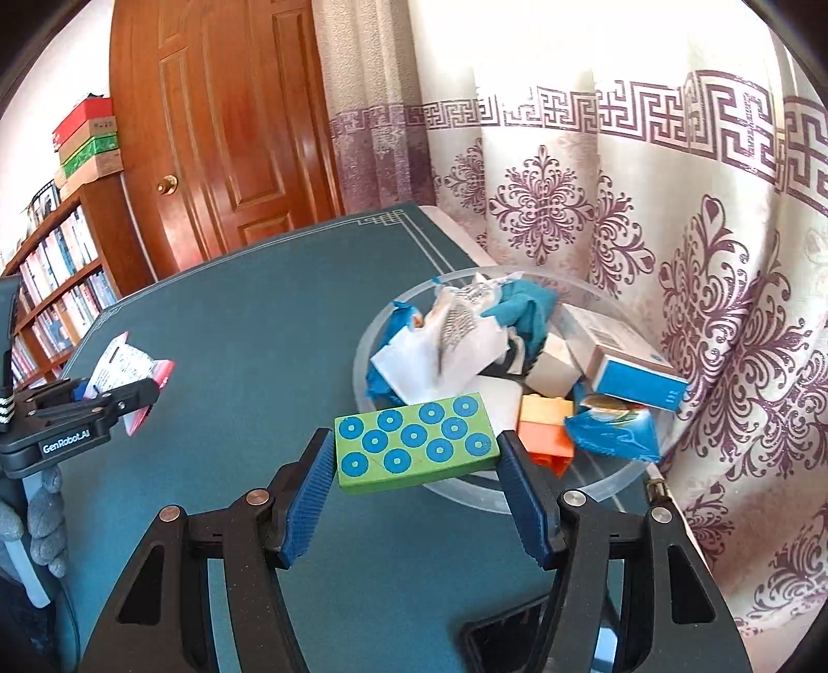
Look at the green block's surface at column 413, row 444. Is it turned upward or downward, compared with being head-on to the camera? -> Up
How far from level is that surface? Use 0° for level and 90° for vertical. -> 8°
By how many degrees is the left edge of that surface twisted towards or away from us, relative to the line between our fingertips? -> 3° away
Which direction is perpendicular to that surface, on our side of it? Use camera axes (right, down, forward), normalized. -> [-0.06, -0.67, -0.74]
